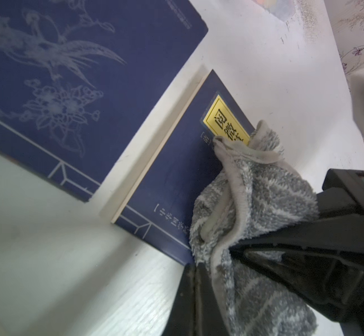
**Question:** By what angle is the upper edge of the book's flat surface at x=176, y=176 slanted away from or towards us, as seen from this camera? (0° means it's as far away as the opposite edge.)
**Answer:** 5° away from us

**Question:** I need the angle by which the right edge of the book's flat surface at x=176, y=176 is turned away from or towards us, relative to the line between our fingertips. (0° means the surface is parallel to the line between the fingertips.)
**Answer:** 36° away from us

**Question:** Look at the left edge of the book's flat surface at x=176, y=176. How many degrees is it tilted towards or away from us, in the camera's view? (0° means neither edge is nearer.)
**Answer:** 30° towards us

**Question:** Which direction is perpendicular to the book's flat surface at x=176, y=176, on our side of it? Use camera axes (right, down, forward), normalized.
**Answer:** x=0.53, y=-0.11, z=-0.84

